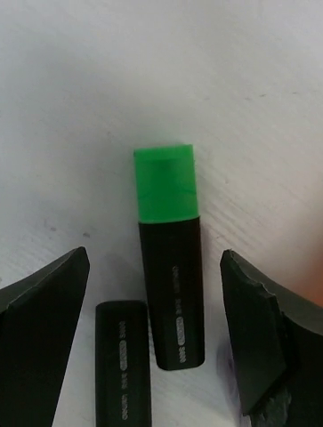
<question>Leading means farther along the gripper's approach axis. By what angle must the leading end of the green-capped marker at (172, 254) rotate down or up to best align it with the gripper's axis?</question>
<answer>turn it 51 degrees down</answer>
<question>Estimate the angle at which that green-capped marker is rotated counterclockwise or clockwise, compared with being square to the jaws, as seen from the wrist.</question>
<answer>6 degrees counterclockwise</answer>
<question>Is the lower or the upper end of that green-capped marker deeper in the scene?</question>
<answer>lower</answer>
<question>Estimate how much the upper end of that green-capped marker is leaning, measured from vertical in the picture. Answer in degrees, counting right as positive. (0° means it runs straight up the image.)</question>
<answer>-4</answer>
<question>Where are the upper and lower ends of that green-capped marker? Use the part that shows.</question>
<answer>(163, 146) and (180, 369)</answer>
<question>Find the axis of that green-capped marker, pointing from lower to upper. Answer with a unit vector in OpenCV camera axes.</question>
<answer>[-0.08, -0.98, -0.20]</answer>
